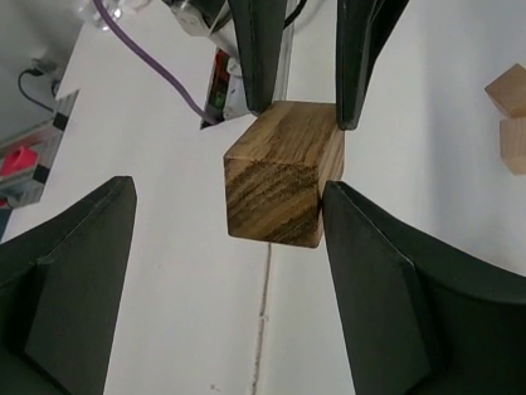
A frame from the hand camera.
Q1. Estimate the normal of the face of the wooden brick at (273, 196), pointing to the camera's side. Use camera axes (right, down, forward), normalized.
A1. (-0.28, 0.40, -0.87)

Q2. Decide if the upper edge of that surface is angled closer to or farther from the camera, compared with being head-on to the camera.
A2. Closer.

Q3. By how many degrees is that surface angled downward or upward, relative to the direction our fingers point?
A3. Up by 33 deg.

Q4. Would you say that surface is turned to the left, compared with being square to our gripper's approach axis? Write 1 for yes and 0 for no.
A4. 1

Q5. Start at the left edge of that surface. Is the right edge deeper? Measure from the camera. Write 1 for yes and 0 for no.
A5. 0

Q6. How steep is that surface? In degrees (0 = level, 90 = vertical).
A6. 49 deg.

